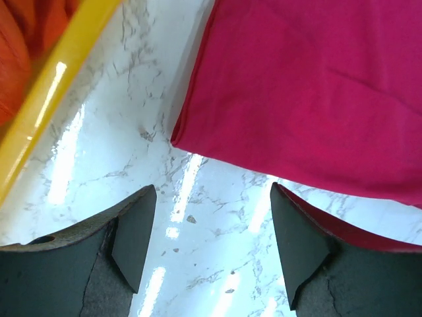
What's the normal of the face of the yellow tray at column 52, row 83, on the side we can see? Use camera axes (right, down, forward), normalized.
(0.29, 0.31, -0.90)

